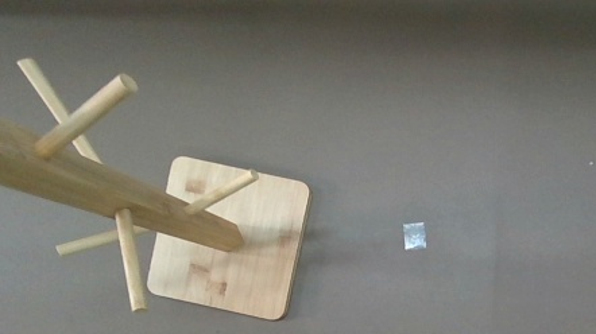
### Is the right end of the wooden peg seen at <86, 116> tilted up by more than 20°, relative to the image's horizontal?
yes

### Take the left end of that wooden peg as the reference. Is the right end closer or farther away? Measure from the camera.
closer

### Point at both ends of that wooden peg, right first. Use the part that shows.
<132, 79> and <38, 155>

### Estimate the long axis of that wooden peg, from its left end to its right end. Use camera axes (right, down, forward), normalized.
x=0.77, y=-0.50, z=-0.40

